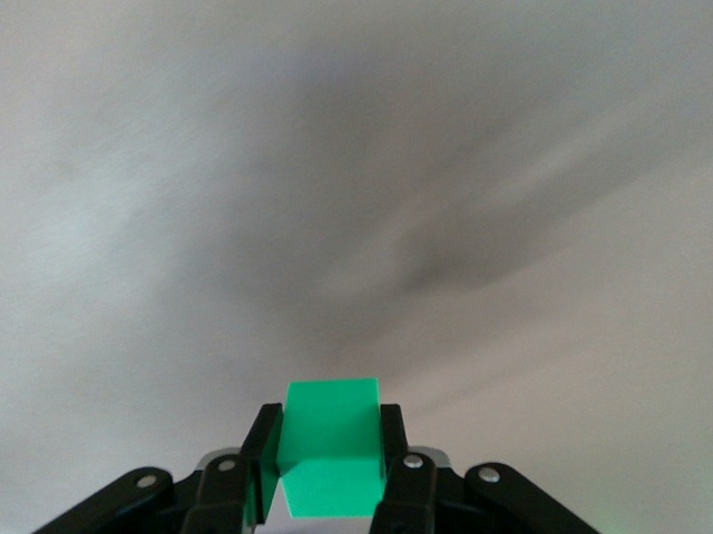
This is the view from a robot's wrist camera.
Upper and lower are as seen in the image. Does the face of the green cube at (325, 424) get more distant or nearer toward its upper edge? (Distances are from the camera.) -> more distant
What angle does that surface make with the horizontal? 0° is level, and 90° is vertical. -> 84°
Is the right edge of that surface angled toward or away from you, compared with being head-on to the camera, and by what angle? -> toward by 5°
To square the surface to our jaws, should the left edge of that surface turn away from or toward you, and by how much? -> turn it toward me by 1°
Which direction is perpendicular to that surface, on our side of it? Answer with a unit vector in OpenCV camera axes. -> x=-0.02, y=-0.87, z=-0.50
